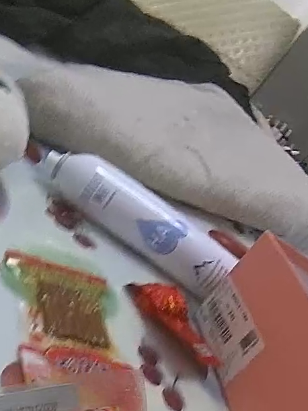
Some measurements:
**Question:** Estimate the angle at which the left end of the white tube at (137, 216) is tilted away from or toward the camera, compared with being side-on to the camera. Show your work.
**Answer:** Ends: left (47, 154); right (223, 284)
Axis, right to left (right, down, forward): [-0.80, -0.60, -0.04]
Result: 2° toward the camera

